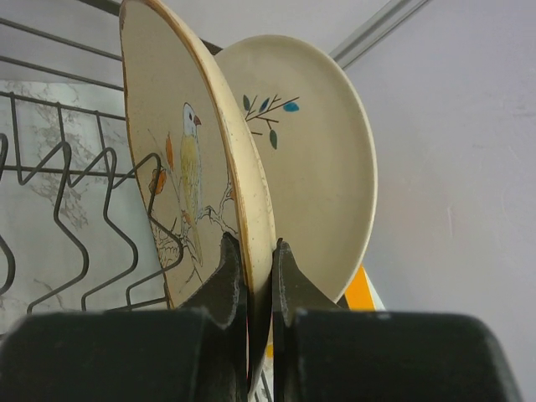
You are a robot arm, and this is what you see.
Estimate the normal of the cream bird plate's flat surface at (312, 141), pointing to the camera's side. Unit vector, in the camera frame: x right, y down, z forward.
(-0.50, -0.01, -0.87)
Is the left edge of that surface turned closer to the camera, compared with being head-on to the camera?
no
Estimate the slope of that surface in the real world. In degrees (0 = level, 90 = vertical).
77 degrees
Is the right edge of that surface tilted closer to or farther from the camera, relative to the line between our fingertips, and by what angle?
30 degrees closer to the camera
